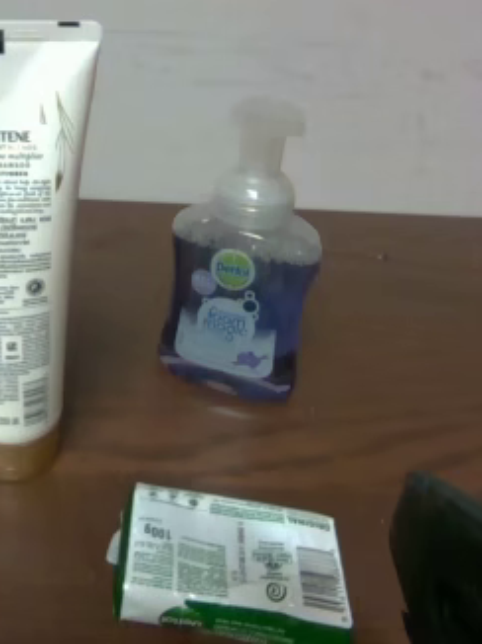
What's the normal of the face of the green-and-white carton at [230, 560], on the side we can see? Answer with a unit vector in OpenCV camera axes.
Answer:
[0.15, -0.83, -0.54]
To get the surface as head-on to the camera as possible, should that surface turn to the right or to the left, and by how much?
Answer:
Turn it 12 degrees to the left
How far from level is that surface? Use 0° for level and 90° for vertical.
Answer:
1 degree
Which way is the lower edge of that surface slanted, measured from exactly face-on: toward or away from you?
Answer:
Toward me
